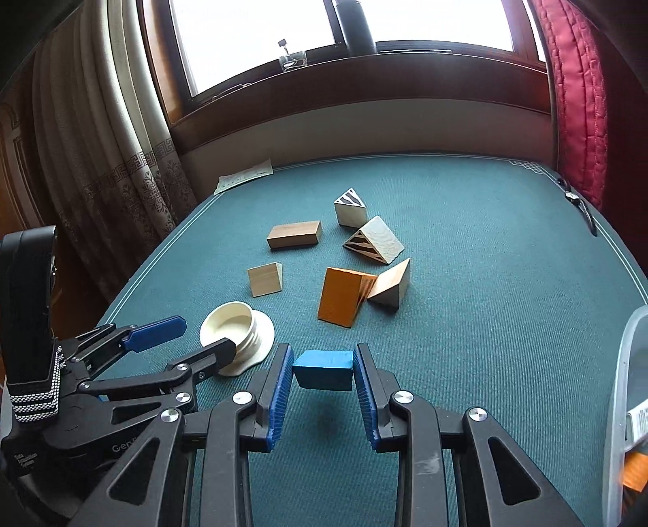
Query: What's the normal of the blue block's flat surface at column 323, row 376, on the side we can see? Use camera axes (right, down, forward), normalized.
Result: [-0.11, 0.53, -0.84]
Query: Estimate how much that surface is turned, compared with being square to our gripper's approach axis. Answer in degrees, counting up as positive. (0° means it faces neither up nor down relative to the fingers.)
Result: -22
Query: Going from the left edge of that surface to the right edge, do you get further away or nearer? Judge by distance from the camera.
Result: Nearer.
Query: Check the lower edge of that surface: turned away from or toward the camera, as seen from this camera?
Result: Away.
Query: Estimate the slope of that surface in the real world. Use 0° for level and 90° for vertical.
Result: 82 deg.
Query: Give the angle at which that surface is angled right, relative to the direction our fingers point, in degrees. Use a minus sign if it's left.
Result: -7
